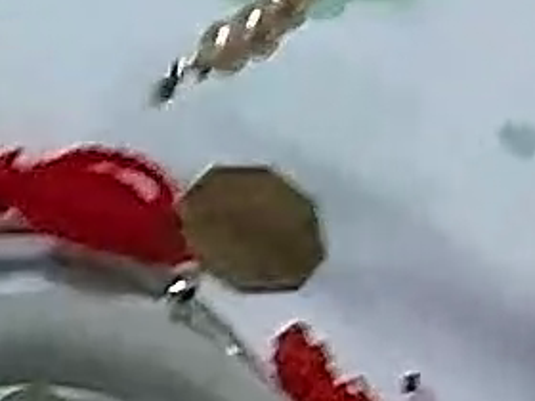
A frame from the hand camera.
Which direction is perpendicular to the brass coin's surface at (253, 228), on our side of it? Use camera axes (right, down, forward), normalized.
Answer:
x=0.23, y=-0.59, z=-0.77
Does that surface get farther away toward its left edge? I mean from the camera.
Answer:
Nope.
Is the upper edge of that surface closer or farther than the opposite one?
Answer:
Farther.
